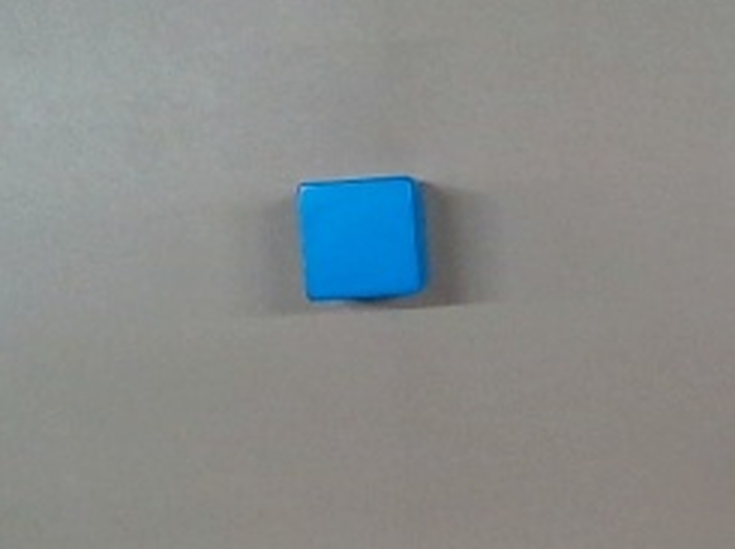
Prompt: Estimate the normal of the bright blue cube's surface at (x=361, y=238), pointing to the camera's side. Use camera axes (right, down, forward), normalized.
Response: x=-0.13, y=0.01, z=-0.99

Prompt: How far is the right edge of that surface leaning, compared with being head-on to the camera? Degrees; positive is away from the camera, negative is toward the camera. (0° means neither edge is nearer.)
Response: -8

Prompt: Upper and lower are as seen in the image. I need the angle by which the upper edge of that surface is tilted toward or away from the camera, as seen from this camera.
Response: Away from the camera by 1 degree.

